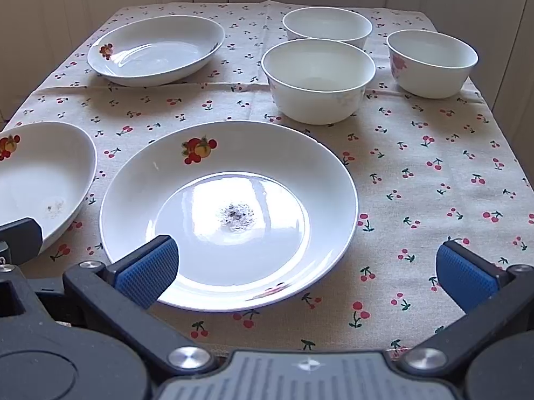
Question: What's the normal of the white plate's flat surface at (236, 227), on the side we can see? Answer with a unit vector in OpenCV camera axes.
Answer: (-0.05, -0.69, -0.72)

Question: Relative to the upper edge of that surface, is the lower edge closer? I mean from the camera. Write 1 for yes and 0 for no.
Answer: 1

